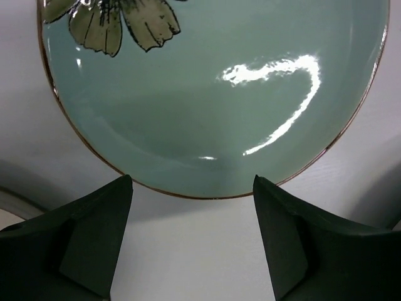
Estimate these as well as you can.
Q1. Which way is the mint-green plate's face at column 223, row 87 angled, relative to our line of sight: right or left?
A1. Right

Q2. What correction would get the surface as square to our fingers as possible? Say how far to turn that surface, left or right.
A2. Turn it left by 6 degrees

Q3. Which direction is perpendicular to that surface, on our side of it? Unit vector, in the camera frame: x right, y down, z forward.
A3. [0.09, 0.34, -0.94]

